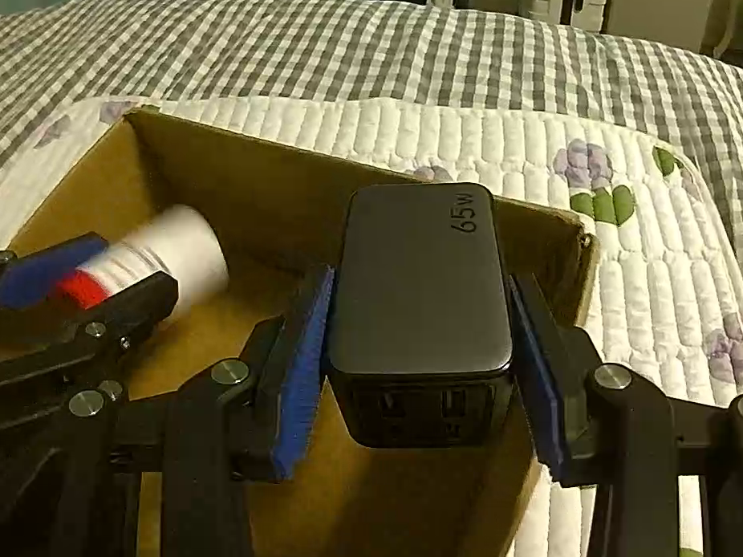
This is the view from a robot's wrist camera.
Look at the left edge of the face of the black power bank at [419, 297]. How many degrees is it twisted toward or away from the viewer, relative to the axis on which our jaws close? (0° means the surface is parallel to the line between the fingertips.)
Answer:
away by 3°
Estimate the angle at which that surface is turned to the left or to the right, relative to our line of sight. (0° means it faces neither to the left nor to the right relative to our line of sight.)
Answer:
left by 4°
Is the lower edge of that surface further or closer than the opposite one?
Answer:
closer
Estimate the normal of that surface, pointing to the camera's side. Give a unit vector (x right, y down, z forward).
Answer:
[-0.11, -0.66, -0.74]
